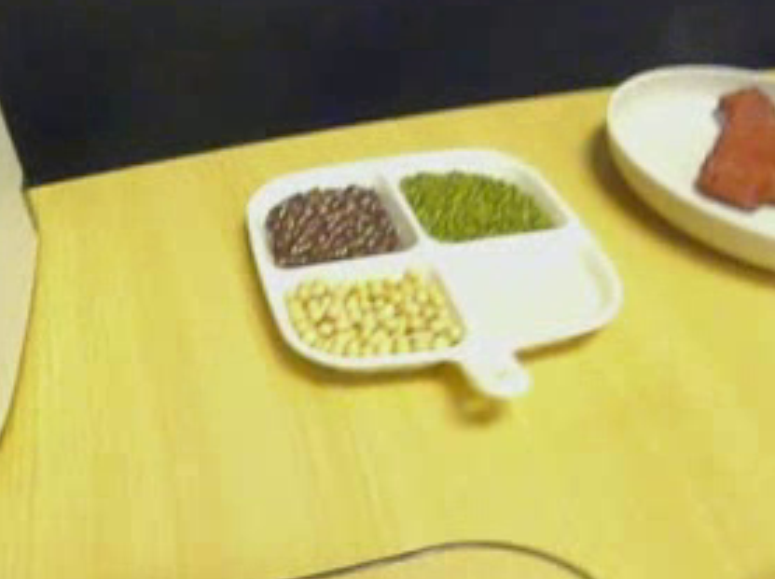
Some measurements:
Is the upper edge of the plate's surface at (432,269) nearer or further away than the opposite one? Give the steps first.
Normal (right, down, forward): x=-0.01, y=-0.78, z=-0.63
Result: Further away.
